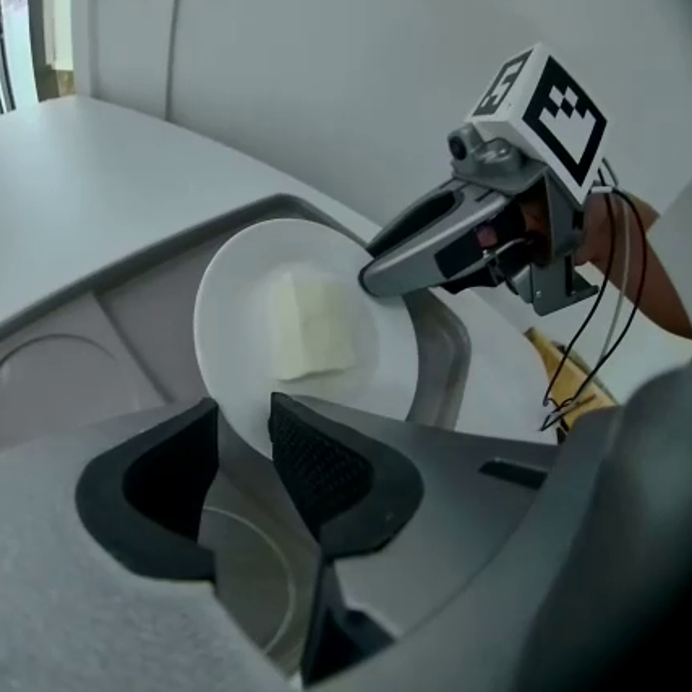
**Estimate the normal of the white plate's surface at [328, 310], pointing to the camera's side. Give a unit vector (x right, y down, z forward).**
x=0.65, y=-0.22, z=-0.72

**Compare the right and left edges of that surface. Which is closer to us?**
The left edge

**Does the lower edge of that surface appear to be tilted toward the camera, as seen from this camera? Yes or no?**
Yes

